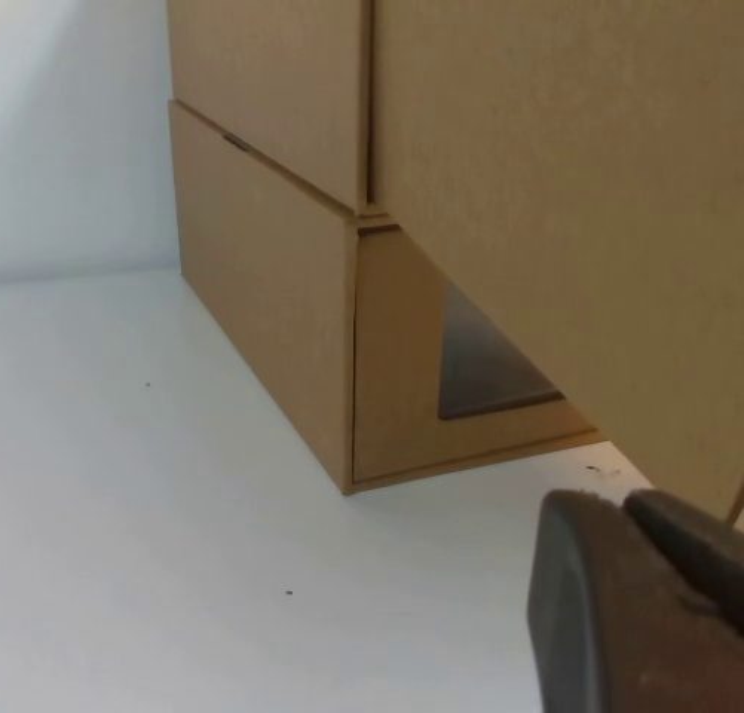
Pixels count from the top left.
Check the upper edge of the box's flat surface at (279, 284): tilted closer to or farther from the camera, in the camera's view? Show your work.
Normal (right, down, forward): (-0.90, 0.17, -0.40)
Result: closer
